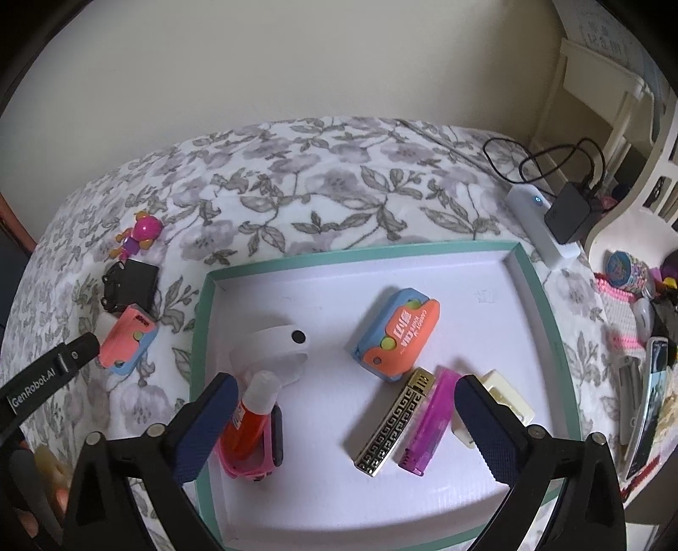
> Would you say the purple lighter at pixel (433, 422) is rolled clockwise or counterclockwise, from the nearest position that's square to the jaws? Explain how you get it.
Ends: upper (453, 370); lower (410, 472)
Axis, lower to upper (right, down, forward): (0.45, -0.76, 0.46)
Fingers: (0.02, -0.17, 0.99)
Result: clockwise
